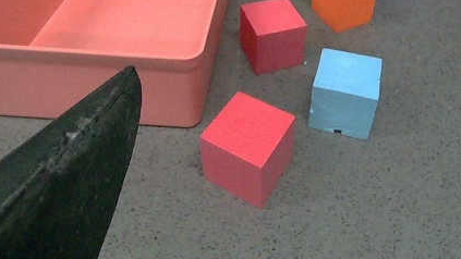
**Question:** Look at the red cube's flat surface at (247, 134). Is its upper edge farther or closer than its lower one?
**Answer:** farther

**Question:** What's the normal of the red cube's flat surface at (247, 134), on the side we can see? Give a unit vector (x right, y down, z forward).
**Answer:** (-0.02, -0.62, -0.78)

